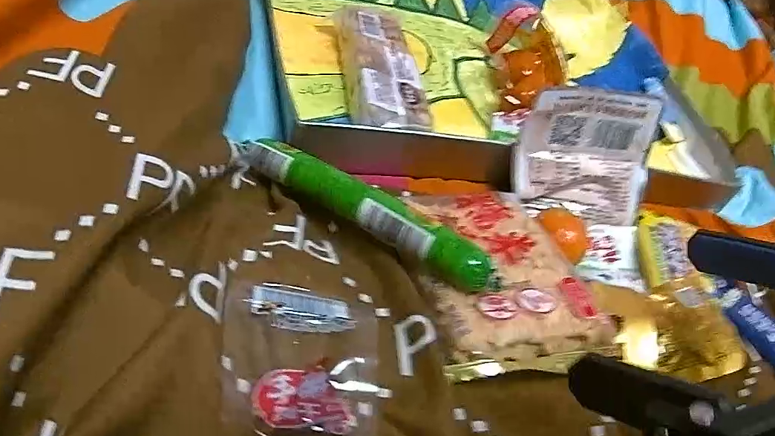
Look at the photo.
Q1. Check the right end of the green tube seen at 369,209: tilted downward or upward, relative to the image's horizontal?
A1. down

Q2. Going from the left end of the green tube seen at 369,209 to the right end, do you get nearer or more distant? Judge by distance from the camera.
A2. nearer

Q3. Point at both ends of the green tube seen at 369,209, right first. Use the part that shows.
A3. 490,283 and 243,141

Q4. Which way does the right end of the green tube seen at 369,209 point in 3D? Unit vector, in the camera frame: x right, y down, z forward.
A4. x=0.76, y=0.44, z=-0.48

